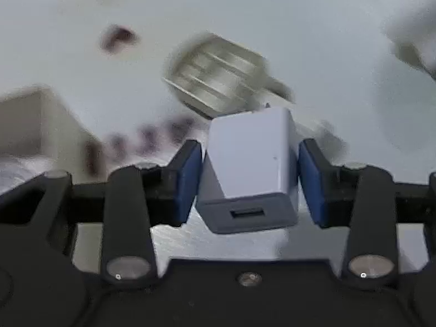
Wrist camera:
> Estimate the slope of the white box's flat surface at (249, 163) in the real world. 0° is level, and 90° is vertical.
12 degrees
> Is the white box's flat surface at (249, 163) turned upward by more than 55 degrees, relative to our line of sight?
no
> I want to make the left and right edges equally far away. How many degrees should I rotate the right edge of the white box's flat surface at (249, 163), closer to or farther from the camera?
turn it farther from the camera by 17 degrees
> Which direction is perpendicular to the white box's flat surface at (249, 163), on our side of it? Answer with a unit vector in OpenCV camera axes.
(-0.30, -0.57, -0.76)
